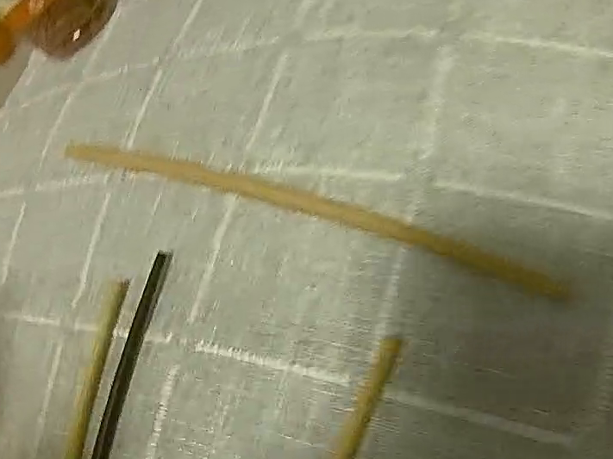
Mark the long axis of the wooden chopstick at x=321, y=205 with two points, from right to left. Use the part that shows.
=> x=567, y=297 and x=65, y=150
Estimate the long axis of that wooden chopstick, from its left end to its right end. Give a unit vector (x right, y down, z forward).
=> x=0.82, y=0.27, z=-0.51
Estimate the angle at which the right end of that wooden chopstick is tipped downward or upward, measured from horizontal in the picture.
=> down by 16 degrees
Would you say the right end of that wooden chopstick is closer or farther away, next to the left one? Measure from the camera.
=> closer
